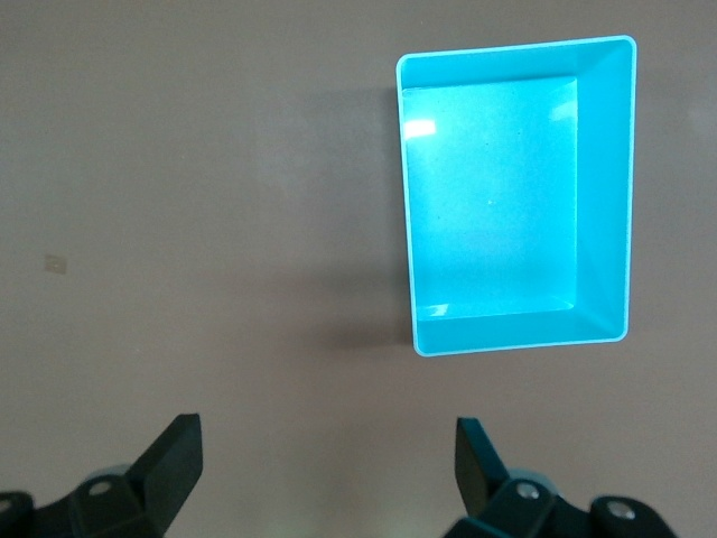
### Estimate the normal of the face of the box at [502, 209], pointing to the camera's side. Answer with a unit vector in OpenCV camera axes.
[-0.01, 0.17, -0.99]

